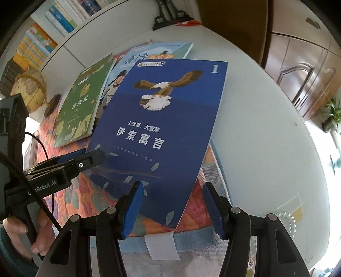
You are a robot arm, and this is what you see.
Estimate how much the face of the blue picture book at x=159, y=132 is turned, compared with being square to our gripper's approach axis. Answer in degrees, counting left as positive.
18
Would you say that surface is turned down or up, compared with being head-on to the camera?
up
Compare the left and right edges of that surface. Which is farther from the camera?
left
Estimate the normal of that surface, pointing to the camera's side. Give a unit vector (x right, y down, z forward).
(-0.27, -0.34, -0.90)
